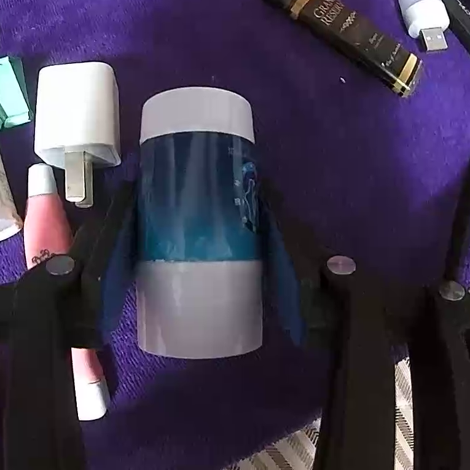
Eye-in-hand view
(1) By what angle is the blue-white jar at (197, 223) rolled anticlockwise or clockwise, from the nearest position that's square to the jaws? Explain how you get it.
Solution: Ends: upper (194, 87); lower (200, 358)
Axis, lower to upper (right, down, forward): [-0.05, -1.00, 0.07]
Fingers: [-0.09, -0.59, 0.80]
Result: Anticlockwise by 2 deg.
